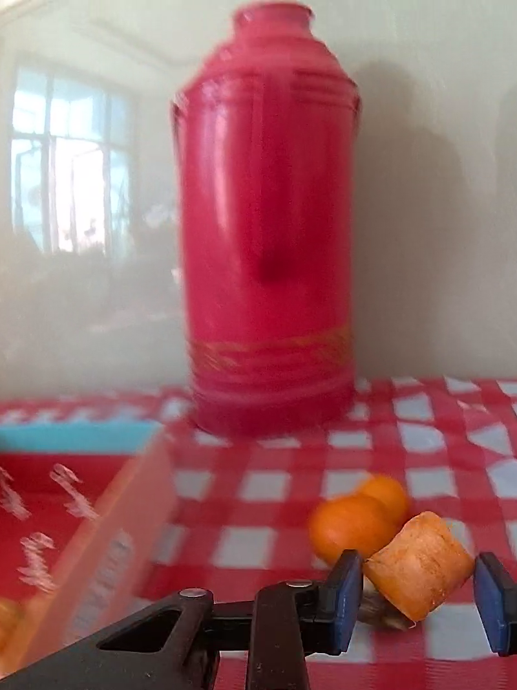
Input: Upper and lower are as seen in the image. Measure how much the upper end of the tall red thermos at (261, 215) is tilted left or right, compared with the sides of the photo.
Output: left by 1 deg
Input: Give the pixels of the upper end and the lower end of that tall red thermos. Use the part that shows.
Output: (267, 2) and (278, 434)
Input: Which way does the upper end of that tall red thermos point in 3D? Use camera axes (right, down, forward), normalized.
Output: (-0.10, -0.94, -0.33)
